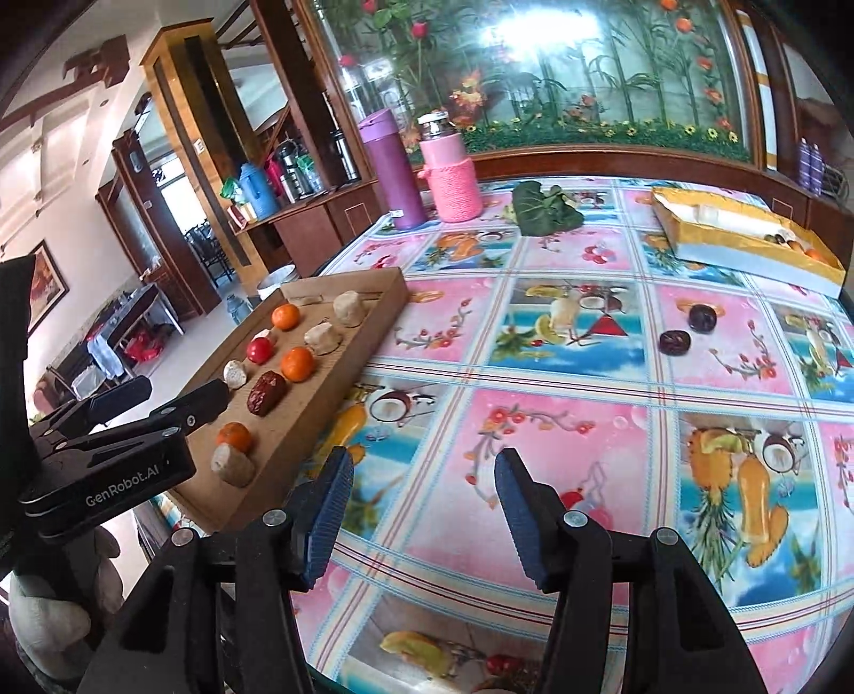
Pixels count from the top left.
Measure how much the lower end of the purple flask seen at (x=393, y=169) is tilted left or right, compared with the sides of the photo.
Right by 19 degrees
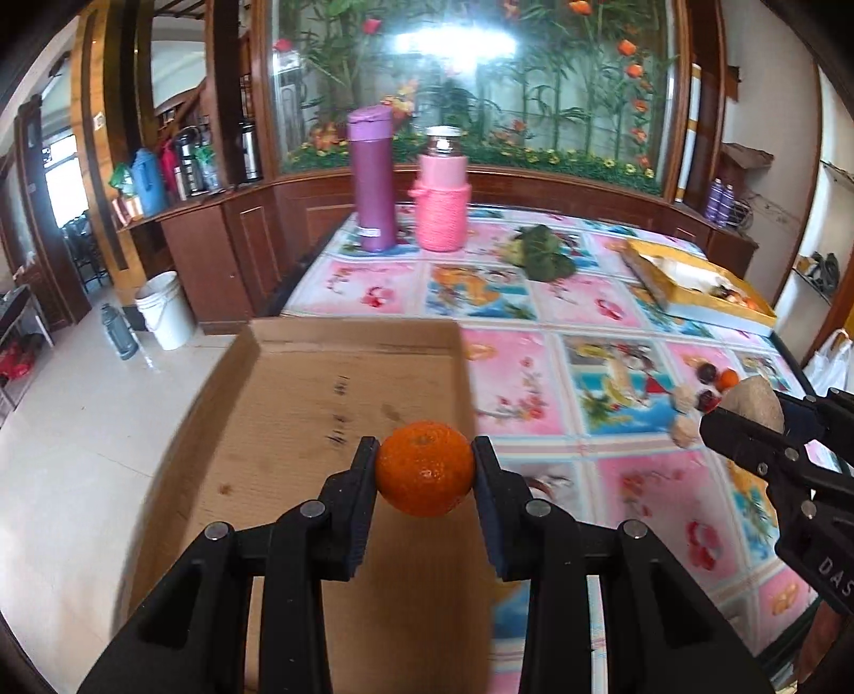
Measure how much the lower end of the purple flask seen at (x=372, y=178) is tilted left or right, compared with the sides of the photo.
Right by 5 degrees
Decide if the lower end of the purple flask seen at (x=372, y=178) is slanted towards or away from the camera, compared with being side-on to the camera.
Away
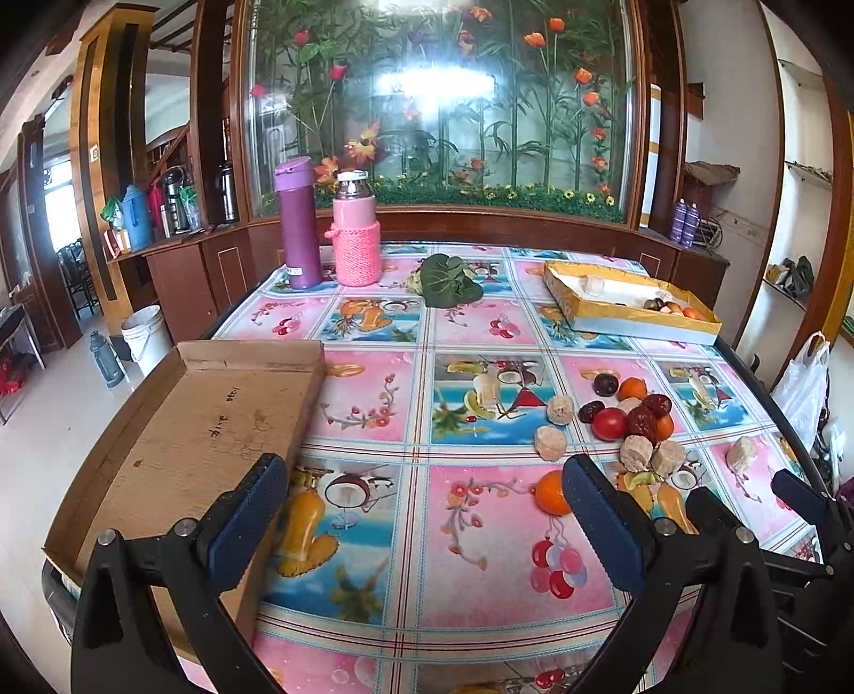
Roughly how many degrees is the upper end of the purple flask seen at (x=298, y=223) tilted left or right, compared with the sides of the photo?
Left by 6 degrees
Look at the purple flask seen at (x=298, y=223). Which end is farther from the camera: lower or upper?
Lower
